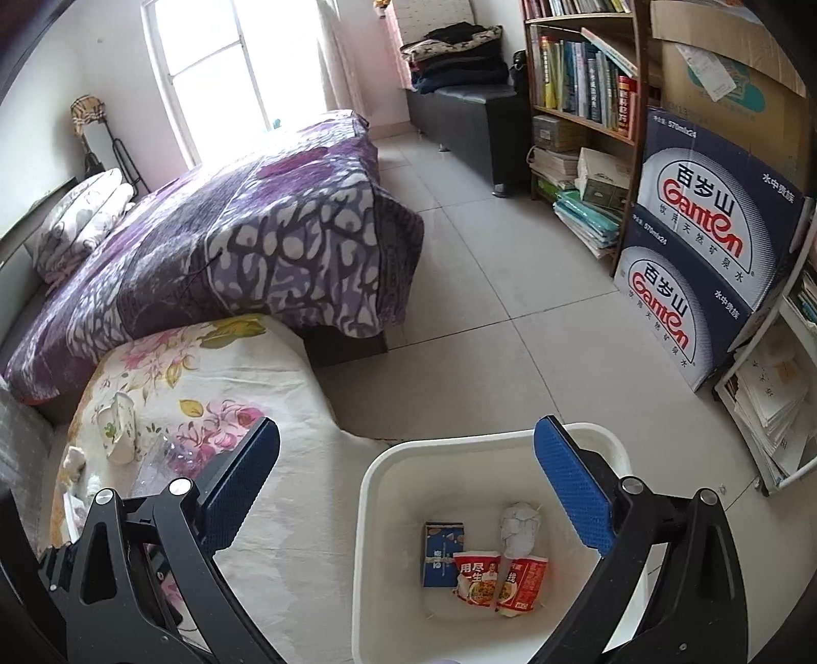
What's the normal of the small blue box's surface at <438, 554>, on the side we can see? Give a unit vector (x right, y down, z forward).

(0.03, -0.65, -0.76)

